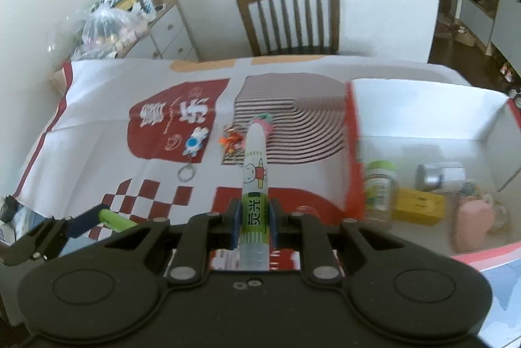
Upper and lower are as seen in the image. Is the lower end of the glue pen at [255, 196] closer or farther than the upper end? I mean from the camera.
closer
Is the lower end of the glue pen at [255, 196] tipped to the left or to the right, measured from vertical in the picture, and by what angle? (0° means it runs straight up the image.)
1 deg to the right
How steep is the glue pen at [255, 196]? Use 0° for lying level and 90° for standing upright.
4 deg
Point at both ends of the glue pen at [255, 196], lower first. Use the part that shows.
[256, 270] and [254, 122]
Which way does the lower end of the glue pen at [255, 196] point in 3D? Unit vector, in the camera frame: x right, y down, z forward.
x=0.02, y=0.83, z=-0.56
